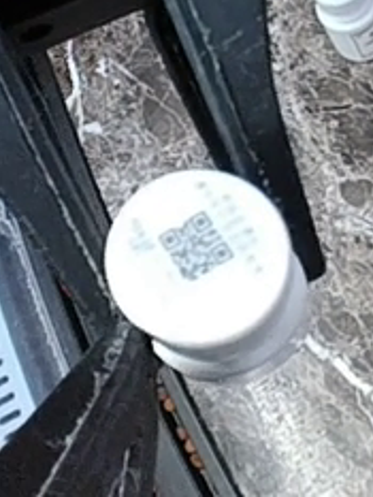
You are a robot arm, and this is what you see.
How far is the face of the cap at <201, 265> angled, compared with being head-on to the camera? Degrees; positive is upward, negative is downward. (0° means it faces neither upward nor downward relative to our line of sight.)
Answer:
14
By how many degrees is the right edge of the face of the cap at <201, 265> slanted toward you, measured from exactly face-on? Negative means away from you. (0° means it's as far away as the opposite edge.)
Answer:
6
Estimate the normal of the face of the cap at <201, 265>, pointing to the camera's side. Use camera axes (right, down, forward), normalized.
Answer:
[-0.12, -0.26, -0.96]
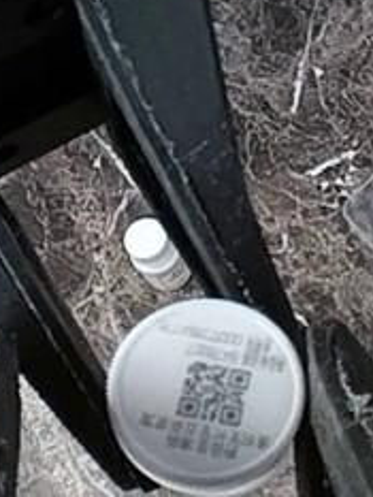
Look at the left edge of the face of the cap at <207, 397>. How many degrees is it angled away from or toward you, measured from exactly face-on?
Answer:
1° away from me
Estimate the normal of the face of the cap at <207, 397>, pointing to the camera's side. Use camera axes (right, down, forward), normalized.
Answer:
[-0.04, -0.34, -0.94]
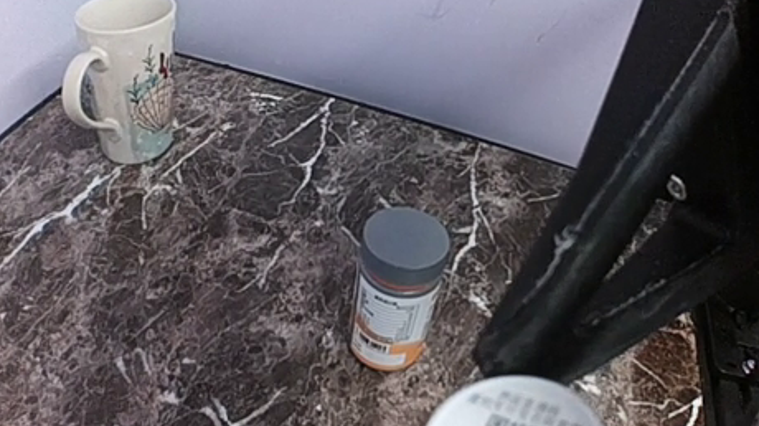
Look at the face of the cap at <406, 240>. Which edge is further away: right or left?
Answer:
the right edge
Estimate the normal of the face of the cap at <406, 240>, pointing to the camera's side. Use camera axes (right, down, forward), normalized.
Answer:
[0.13, -0.72, -0.68]
